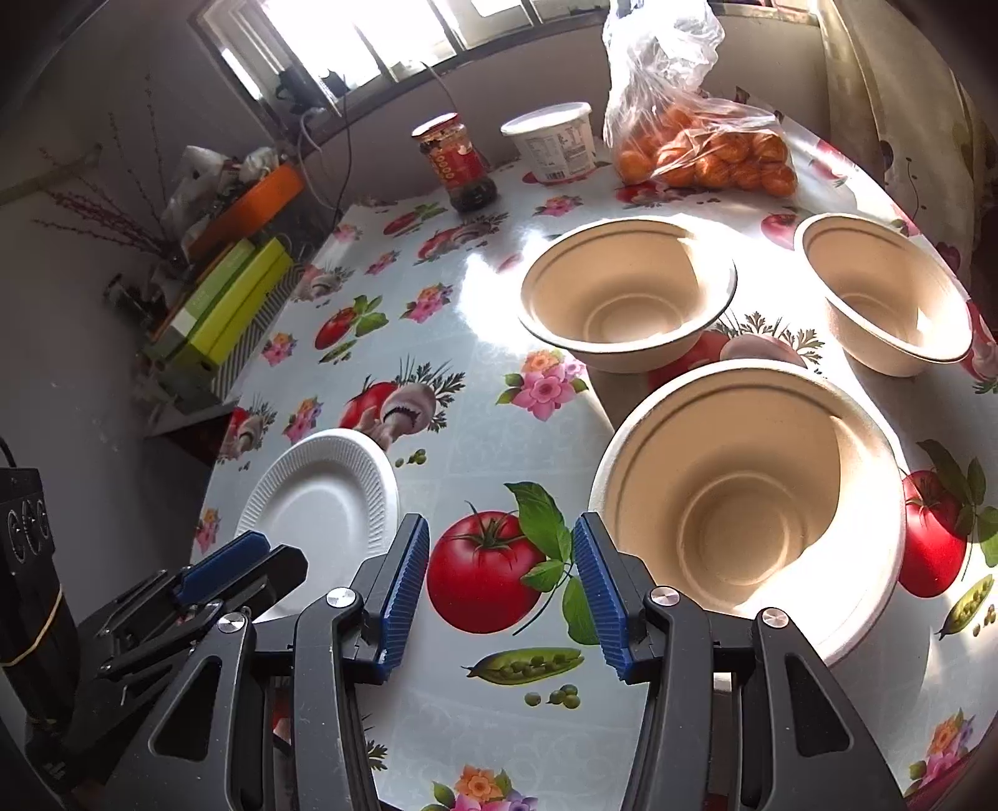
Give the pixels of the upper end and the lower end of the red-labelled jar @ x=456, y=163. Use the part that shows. x=431, y=119 and x=481, y=208
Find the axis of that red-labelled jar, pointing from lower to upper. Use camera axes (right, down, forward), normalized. x=-0.40, y=-0.57, z=-0.72
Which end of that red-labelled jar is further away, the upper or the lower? lower
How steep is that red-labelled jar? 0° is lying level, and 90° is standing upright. 89 deg
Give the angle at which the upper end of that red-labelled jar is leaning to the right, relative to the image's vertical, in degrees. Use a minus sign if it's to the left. -29
